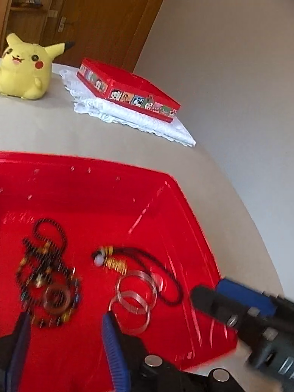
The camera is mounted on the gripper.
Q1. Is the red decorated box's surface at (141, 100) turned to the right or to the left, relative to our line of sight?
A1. right

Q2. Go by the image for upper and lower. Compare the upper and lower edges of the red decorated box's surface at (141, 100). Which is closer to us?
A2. upper

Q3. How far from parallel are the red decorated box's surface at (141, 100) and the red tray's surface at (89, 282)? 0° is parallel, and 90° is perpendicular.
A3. 87°

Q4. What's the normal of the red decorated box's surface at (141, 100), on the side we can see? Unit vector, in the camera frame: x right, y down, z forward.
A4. x=0.45, y=0.70, z=-0.55

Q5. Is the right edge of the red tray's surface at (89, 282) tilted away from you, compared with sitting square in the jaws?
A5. yes

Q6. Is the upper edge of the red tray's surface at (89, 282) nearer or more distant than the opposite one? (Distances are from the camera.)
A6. more distant

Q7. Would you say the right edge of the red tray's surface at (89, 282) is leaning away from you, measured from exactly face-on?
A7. yes

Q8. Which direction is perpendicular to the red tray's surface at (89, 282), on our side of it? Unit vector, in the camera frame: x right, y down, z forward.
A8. x=0.48, y=-0.68, z=-0.56

